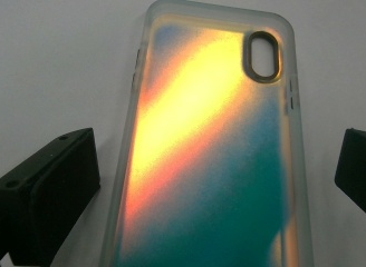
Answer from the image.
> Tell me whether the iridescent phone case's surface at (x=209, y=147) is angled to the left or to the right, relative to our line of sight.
to the right
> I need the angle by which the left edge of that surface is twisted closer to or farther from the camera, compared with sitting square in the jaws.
closer to the camera by 7°
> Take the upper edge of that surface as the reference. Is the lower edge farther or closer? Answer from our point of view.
closer
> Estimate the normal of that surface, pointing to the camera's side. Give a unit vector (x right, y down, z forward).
x=0.09, y=-0.35, z=-0.93
